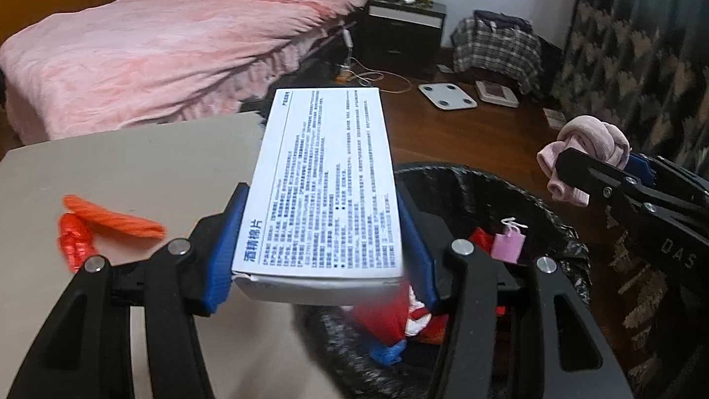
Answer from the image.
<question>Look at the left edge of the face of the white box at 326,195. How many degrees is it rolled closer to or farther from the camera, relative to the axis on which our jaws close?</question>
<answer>2° farther</answer>
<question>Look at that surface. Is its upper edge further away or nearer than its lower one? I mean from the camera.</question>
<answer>Further away</answer>
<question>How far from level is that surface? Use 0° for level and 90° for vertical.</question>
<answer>6°</answer>
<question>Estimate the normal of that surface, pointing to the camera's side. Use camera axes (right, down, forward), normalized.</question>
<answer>[0.07, -0.58, -0.81]</answer>
